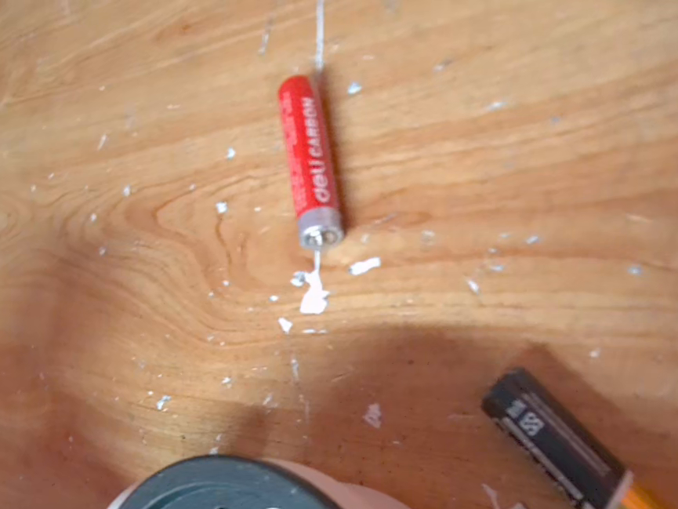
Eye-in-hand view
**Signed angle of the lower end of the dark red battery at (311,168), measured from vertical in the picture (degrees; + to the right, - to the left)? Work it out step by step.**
Ends: lower (324,249); upper (296,75)
Result: 9

